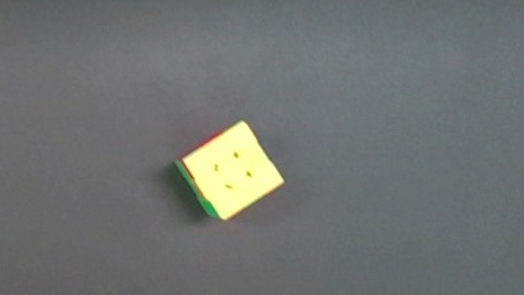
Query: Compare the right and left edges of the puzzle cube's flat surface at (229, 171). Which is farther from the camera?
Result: Right.
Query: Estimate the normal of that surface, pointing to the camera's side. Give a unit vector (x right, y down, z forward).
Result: x=0.28, y=-0.02, z=-0.96
